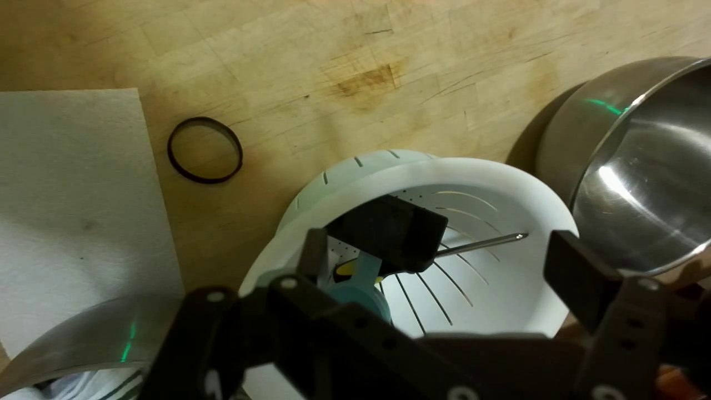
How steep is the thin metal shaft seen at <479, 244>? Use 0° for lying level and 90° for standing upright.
32°.

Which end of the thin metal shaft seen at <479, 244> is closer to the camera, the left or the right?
Right.

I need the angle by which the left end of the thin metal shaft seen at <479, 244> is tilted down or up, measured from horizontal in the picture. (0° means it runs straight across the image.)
Down by 13°.

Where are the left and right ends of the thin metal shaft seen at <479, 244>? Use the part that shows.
<434, 255> and <527, 234>

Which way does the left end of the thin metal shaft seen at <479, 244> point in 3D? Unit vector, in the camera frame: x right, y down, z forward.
x=-0.80, y=0.28, z=0.54

